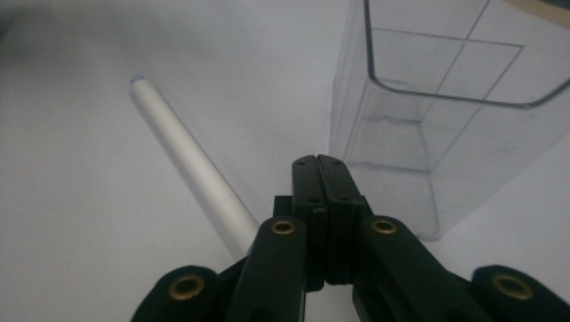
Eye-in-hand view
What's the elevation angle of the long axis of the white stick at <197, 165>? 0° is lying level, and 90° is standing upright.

1 deg

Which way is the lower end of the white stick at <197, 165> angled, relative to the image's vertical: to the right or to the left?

right

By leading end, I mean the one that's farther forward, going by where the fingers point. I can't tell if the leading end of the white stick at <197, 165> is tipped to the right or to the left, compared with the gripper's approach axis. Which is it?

left

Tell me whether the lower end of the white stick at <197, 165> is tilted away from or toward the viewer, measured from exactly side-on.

toward

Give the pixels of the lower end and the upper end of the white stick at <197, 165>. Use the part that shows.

<255, 245> and <134, 76>

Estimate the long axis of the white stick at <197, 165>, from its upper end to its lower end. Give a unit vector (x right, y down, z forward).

[0.61, 0.64, -0.47]

